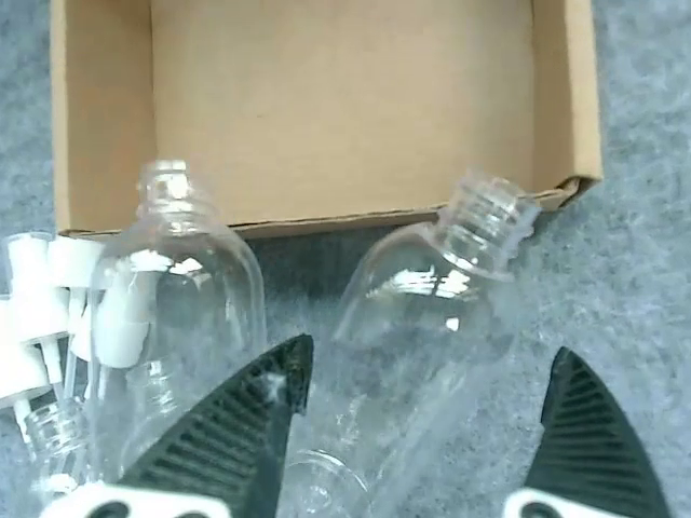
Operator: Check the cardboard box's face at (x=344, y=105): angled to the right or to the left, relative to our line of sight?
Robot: Left.
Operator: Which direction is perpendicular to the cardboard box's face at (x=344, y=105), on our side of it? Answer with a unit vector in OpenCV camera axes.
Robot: x=-0.30, y=-0.07, z=-0.95
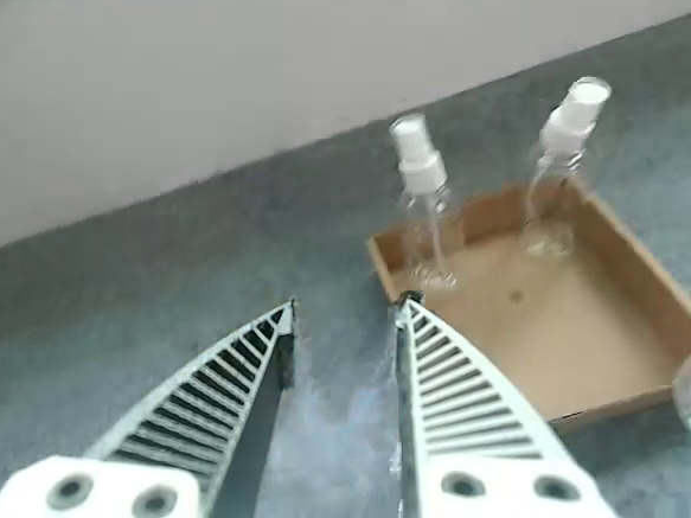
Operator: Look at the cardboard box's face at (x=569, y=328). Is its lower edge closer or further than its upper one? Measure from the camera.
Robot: Closer.
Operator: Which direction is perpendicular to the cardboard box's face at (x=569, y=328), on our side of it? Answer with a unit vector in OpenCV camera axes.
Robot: x=-0.18, y=-0.57, z=-0.81
